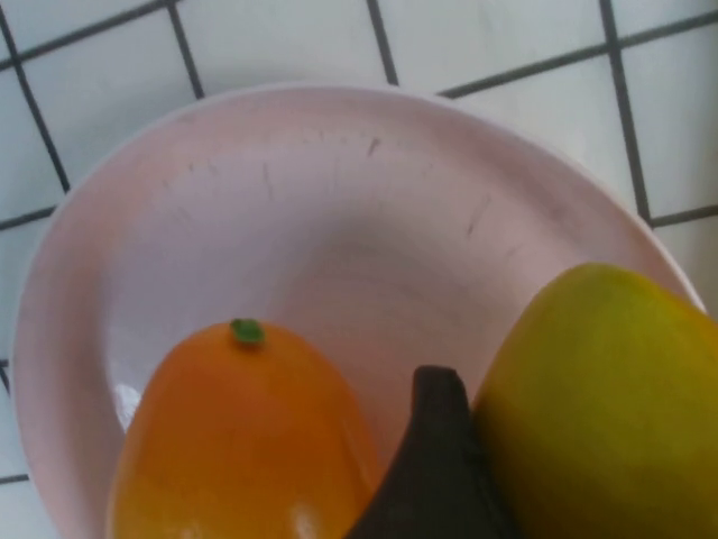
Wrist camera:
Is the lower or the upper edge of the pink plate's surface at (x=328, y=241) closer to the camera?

upper

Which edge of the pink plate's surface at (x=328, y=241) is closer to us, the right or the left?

right

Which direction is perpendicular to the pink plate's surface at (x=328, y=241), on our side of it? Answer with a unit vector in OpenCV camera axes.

x=-0.23, y=0.31, z=-0.92

